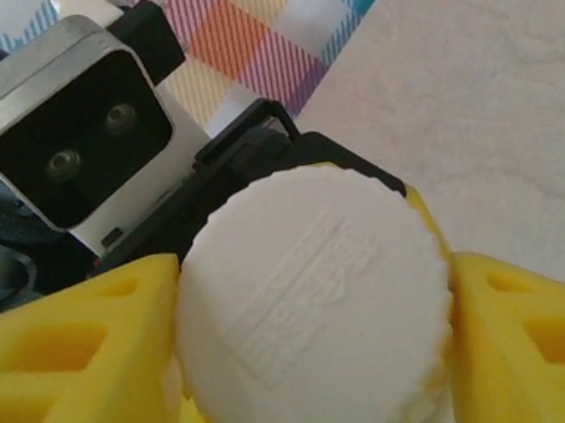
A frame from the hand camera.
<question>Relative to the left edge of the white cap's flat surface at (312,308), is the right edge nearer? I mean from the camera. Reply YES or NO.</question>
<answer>YES</answer>
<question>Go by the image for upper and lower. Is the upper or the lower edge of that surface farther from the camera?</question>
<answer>The upper edge</answer>
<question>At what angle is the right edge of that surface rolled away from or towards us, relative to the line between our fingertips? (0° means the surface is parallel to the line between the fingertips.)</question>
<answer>Towards us by 11°</answer>
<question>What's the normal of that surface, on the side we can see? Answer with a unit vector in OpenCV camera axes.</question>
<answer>[-0.24, -0.38, -0.90]</answer>
